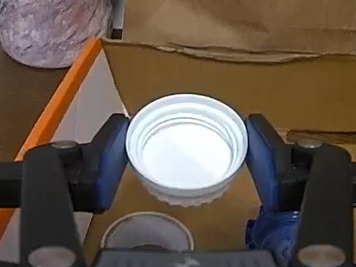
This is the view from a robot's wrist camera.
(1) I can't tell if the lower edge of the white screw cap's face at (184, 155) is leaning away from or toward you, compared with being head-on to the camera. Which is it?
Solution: toward me
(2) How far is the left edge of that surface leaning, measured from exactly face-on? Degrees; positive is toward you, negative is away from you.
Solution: -2
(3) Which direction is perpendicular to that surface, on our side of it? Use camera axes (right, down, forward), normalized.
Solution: x=-0.04, y=-0.48, z=-0.88
